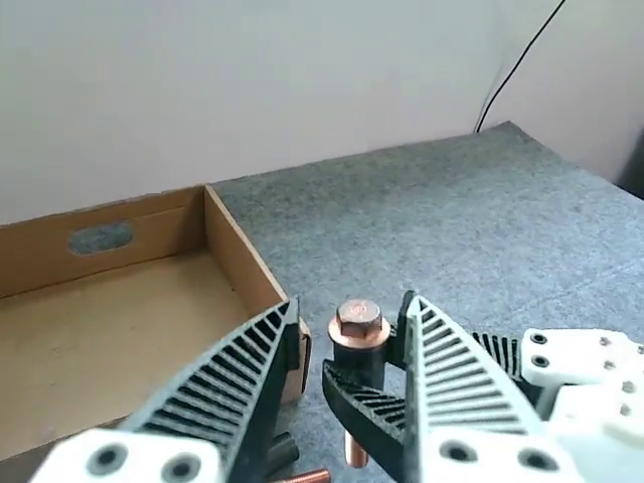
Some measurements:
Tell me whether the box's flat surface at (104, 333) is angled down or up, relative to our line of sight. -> up
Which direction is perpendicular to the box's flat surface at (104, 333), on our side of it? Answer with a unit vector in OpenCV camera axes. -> x=0.11, y=-0.76, z=-0.64
